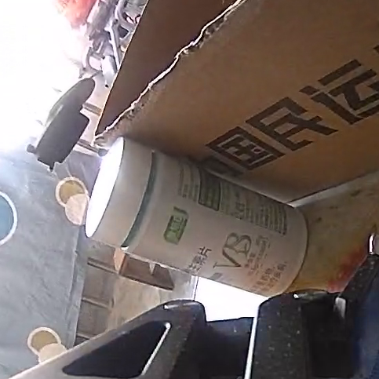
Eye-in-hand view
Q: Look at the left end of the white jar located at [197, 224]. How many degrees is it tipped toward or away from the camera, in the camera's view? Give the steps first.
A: Ends: left [94, 182]; right [302, 263]
Axis, right to left (right, down, forward): [-0.89, -0.36, -0.28]
Result: 19° toward.
